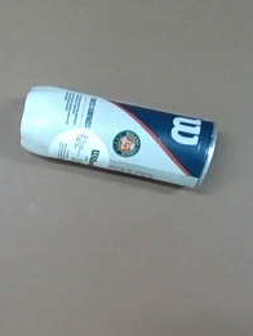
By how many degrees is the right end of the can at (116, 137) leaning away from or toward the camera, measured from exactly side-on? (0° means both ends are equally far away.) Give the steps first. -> Ends: right (210, 163); left (23, 111)
Axis, left to right (right, down, forward): (0.96, 0.27, 0.06)
Result: Away by 2 degrees.
